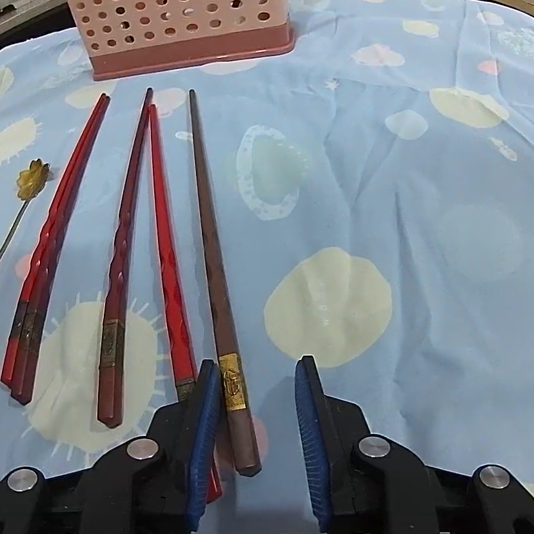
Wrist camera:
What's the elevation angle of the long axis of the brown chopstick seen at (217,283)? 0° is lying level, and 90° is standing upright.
2°
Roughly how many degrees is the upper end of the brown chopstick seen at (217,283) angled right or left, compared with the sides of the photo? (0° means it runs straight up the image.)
8° left
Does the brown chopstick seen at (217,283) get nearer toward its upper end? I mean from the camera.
nope
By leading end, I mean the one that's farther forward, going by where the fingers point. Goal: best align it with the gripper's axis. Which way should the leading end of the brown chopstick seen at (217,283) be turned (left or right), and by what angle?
turn it 13° right
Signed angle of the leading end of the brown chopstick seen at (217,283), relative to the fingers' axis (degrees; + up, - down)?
36
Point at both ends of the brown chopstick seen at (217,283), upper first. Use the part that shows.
(192,90) and (249,475)
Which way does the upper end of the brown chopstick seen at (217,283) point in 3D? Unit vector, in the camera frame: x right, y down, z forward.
[-0.19, -0.75, 0.63]
